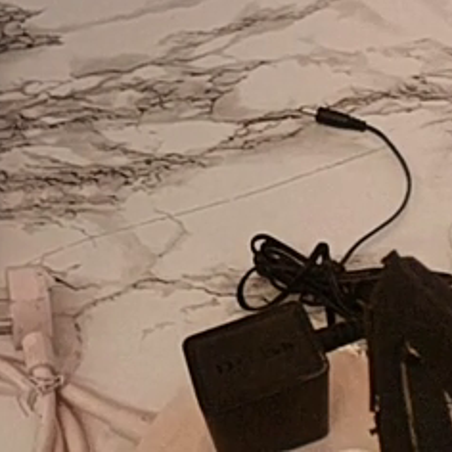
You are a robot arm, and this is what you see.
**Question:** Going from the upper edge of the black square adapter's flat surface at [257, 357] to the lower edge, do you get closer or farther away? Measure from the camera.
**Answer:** Closer

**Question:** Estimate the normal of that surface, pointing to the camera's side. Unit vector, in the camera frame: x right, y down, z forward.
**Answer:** (-0.18, -0.62, -0.76)

